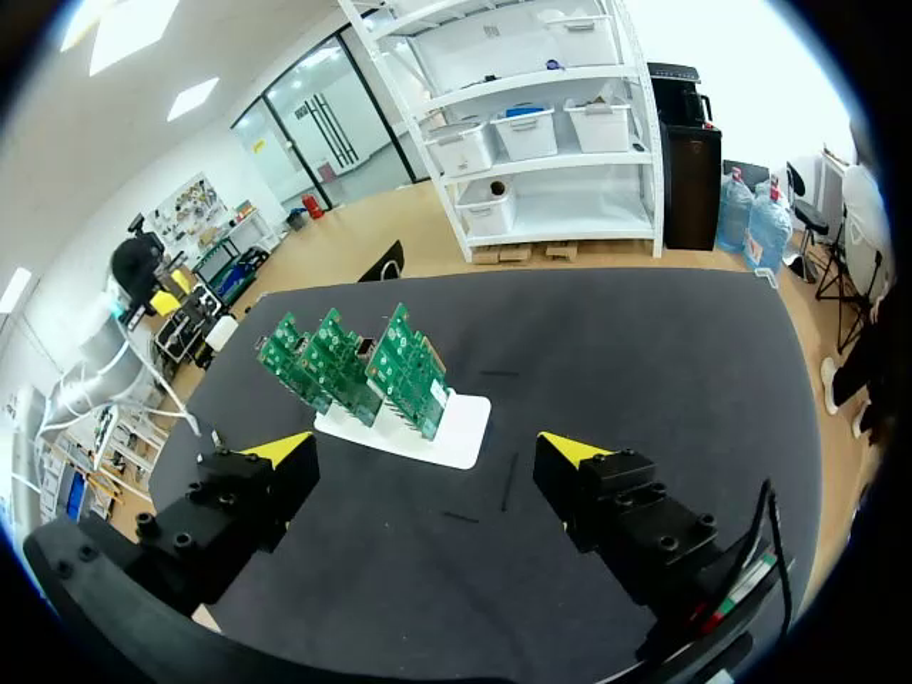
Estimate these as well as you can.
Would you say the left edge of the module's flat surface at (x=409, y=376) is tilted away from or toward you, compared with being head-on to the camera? Toward me
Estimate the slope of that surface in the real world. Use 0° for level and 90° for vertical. 89°
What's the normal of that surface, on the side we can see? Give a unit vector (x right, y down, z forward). (0.91, 0.03, -0.41)
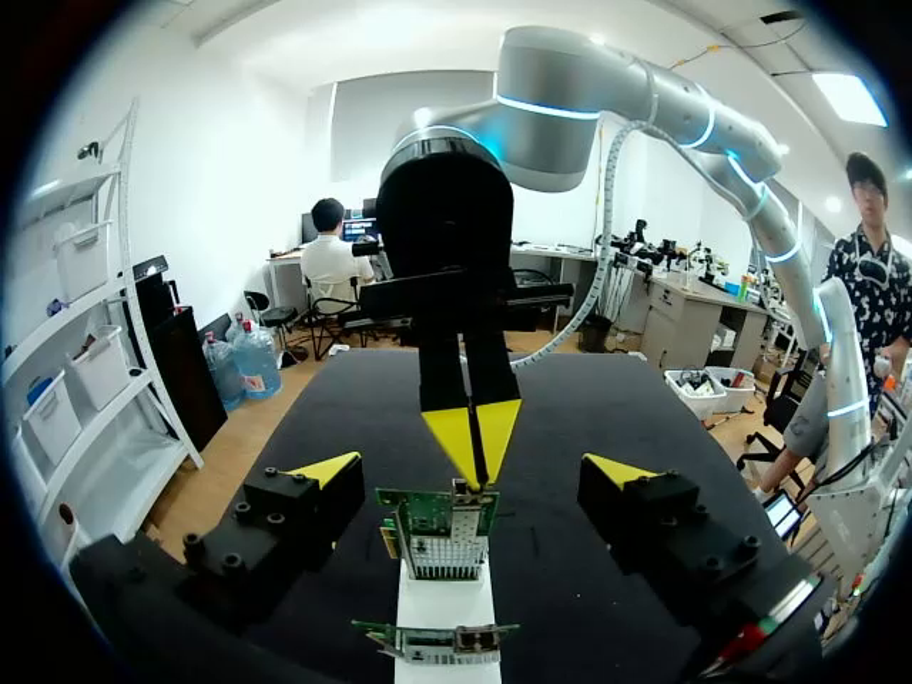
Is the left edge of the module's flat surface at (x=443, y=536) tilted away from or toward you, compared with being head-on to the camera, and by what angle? 3° away from me
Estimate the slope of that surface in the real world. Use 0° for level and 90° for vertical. 86°
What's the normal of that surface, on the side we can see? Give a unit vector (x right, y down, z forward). (-0.01, 0.36, -0.93)
